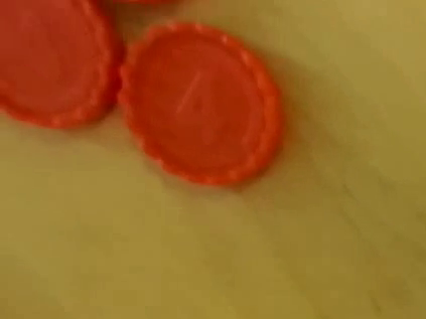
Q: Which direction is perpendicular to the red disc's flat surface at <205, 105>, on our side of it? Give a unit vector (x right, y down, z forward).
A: [-0.49, 0.04, -0.87]
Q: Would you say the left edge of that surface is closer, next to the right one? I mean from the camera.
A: no
